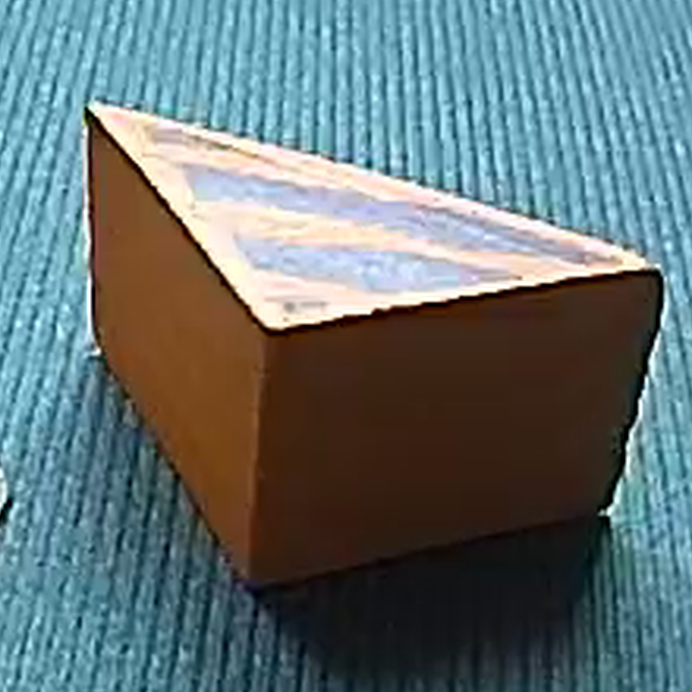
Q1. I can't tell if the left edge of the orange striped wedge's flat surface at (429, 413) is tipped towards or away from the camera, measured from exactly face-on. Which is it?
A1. Towards the camera.

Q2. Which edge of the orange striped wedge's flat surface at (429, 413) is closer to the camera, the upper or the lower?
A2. The upper edge.

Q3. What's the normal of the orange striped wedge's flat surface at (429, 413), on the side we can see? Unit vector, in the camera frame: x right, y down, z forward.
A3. (0.43, 0.55, -0.71)

